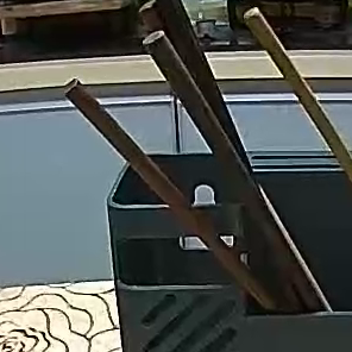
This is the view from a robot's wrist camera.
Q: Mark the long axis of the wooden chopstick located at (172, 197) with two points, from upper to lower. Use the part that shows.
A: (69, 84) and (274, 311)
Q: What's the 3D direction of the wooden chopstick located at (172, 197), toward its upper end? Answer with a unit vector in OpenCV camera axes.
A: [-0.58, -0.67, -0.46]
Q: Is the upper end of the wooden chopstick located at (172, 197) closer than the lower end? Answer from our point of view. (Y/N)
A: Y
